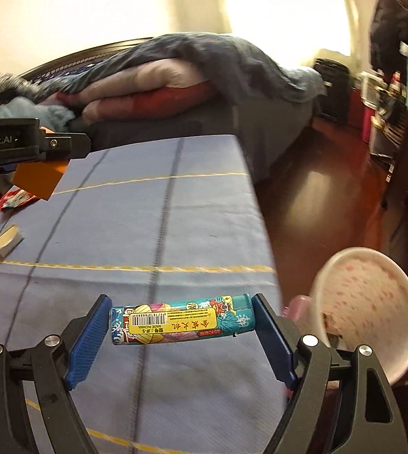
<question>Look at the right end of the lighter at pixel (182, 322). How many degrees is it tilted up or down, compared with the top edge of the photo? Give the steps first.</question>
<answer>Ends: right (254, 311); left (109, 327)
Result: up by 6 deg</answer>
